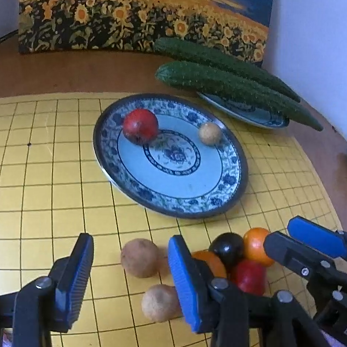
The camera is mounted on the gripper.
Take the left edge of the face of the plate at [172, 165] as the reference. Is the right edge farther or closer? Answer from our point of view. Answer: Farther.
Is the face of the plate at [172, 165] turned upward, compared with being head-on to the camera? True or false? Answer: True.
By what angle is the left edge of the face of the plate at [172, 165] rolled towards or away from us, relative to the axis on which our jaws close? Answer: Towards by 8°.
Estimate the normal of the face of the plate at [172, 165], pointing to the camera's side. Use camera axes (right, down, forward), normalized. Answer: [0.31, -0.58, -0.75]
